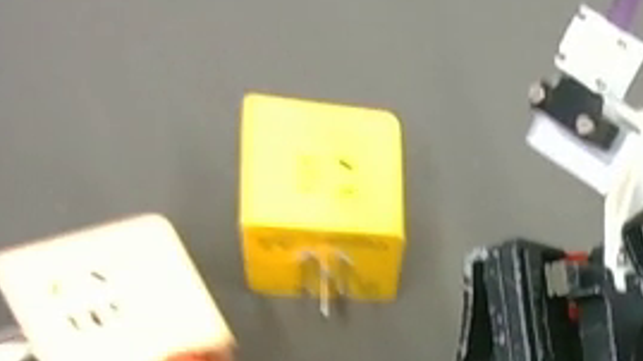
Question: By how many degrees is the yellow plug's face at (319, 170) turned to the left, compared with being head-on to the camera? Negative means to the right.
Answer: -2

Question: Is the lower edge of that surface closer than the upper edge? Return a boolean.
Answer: true

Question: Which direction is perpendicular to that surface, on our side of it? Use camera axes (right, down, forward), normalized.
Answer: [0.02, -0.49, -0.87]

